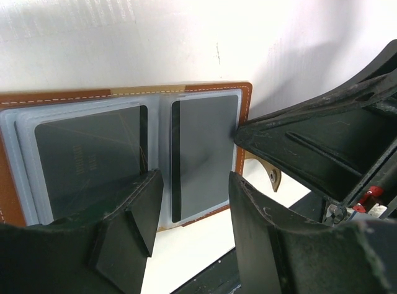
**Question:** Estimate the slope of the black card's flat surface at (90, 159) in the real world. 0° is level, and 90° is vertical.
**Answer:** 2 degrees

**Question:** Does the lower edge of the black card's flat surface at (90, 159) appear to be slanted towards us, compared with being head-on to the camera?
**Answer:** No

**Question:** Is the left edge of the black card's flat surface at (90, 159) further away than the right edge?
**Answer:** No

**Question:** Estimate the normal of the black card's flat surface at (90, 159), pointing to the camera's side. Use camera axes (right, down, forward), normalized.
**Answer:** x=0.55, y=0.34, z=-0.76

